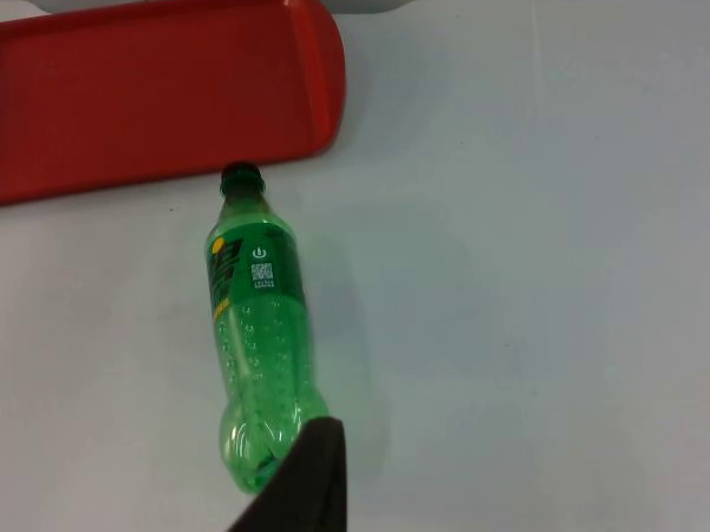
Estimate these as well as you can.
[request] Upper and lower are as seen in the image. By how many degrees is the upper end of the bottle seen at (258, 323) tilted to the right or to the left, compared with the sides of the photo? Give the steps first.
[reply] Ends: upper (243, 163); lower (273, 490)
Result: 5° left
